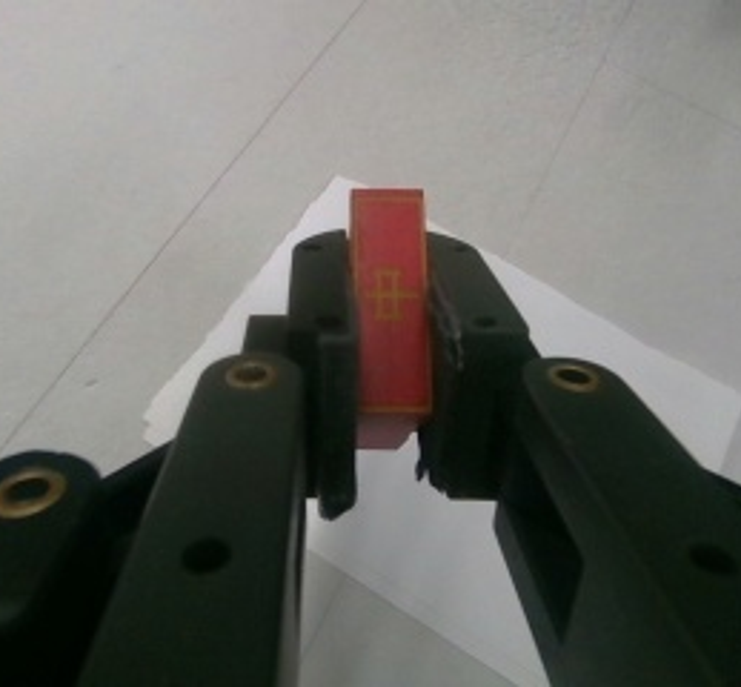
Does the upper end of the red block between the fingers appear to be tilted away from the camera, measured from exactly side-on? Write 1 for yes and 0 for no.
1
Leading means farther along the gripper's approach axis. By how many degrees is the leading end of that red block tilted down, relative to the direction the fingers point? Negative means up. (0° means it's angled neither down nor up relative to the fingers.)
-62
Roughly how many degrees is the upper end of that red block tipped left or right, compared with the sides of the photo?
3 degrees left.
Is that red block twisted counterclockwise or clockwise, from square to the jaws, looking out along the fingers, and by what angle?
2 degrees counterclockwise.
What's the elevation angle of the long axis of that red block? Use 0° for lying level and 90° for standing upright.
13 degrees.
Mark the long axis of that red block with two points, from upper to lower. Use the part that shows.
(386,188) and (398,447)
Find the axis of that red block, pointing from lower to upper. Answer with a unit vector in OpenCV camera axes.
[-0.04, -0.98, 0.18]
